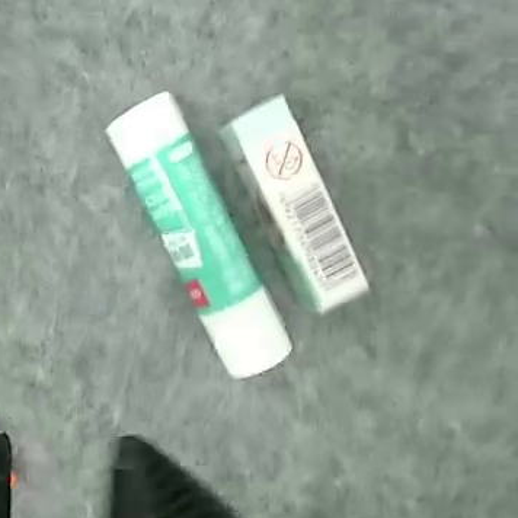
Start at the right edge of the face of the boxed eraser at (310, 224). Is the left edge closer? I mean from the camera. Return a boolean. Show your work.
Normal (right, down, forward): x=0.30, y=0.05, z=-0.95
Result: True
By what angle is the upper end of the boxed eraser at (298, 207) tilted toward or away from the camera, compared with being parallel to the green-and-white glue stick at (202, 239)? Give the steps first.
Ends: upper (252, 107); lower (344, 304)
Axis, lower to upper (right, down, forward): x=-0.43, y=-0.89, z=-0.16
Other ends: upper (136, 105); lower (267, 370)
Other axis, lower to upper: x=-0.43, y=-0.89, z=-0.15
Result: 1 degree toward the camera.
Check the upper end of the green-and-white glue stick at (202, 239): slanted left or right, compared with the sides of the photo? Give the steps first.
Ends: upper (136, 105); lower (267, 370)
Result: Left.
